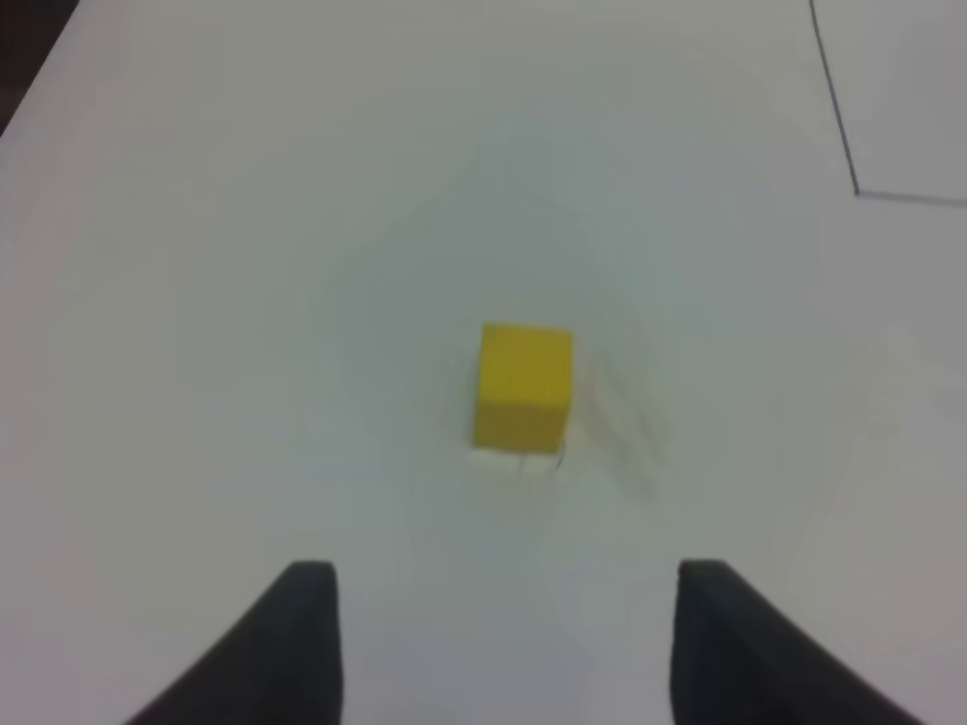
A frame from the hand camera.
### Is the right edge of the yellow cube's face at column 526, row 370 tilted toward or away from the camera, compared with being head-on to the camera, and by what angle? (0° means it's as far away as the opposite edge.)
4° away

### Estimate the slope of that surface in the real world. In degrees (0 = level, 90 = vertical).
3°

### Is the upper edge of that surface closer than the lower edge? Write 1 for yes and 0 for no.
0

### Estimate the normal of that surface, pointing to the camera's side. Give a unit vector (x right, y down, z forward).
[0.03, -0.52, -0.85]

